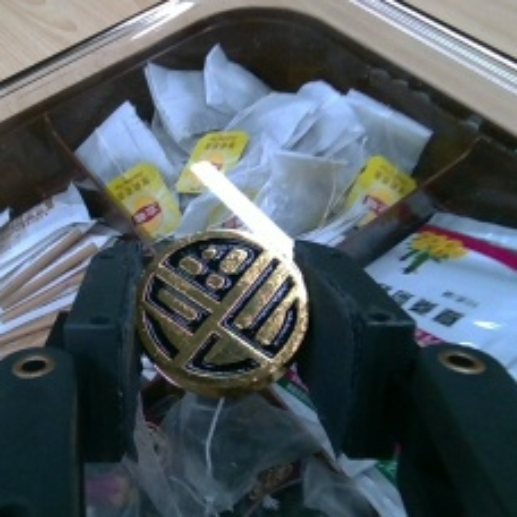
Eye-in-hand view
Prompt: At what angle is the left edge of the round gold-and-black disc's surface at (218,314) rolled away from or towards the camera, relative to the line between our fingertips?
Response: away by 5 deg

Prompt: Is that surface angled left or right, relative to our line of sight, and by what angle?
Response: 0 deg

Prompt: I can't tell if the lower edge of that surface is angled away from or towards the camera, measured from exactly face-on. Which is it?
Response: towards

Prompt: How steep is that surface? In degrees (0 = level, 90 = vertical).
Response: 1 deg

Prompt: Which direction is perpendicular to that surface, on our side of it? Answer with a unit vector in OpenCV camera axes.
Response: x=0.06, y=-0.53, z=-0.84

